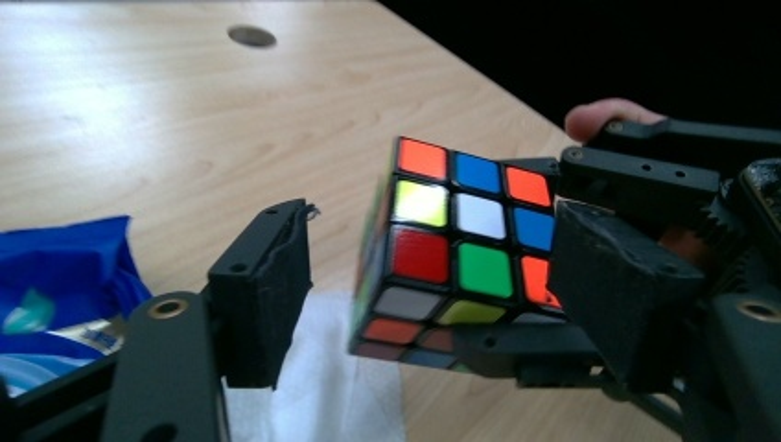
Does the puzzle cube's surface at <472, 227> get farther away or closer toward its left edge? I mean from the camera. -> Closer
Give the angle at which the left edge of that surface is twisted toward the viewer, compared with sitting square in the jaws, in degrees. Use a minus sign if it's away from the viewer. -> 15
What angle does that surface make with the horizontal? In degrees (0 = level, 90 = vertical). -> 5°
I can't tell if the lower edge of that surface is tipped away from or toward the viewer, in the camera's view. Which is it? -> Toward
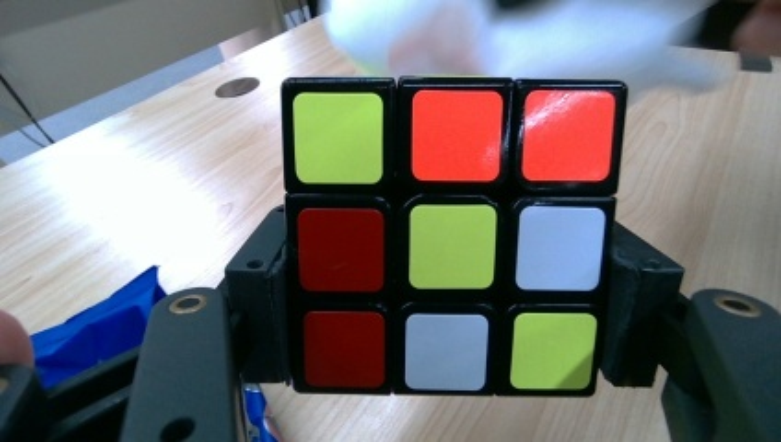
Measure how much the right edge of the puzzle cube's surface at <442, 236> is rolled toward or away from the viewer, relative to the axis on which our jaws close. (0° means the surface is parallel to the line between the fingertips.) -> Toward by 2°
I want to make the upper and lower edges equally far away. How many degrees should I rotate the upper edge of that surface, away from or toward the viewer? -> Turn it away from the viewer by 10°
